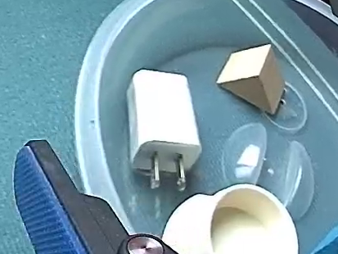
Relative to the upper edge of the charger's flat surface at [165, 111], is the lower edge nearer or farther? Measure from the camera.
nearer
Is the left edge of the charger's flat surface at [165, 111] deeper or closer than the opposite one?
closer
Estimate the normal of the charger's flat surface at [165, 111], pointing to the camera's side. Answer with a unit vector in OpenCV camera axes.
x=0.31, y=-0.62, z=-0.72
